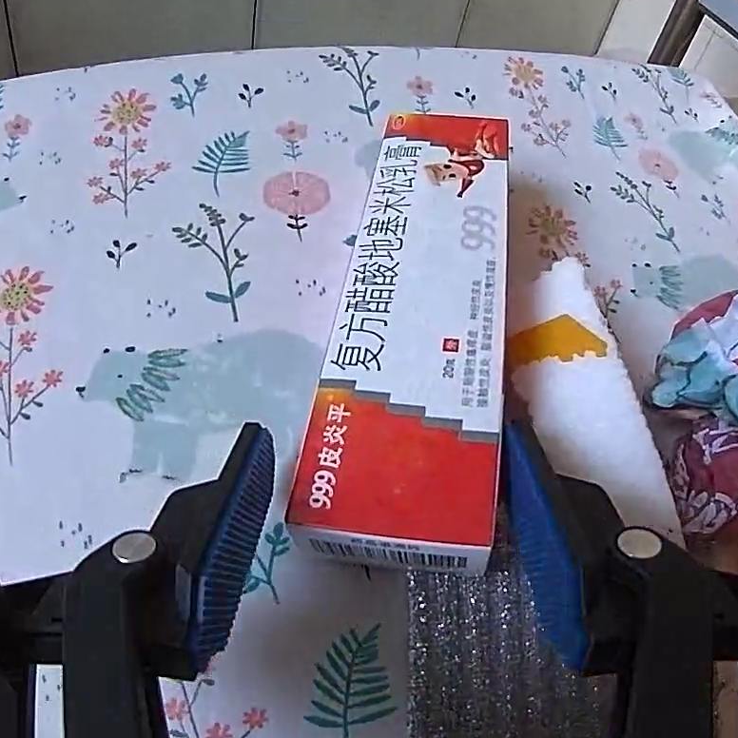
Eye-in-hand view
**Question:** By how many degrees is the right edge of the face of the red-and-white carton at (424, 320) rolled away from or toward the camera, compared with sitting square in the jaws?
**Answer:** Toward the camera by 7 degrees

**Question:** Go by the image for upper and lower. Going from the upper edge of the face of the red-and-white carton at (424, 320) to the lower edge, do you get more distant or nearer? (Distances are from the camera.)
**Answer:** Nearer

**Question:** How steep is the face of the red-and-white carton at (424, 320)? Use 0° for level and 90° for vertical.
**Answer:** 17 degrees

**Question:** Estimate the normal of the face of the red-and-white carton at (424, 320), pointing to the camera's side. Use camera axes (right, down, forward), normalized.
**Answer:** x=-0.13, y=-0.52, z=-0.85

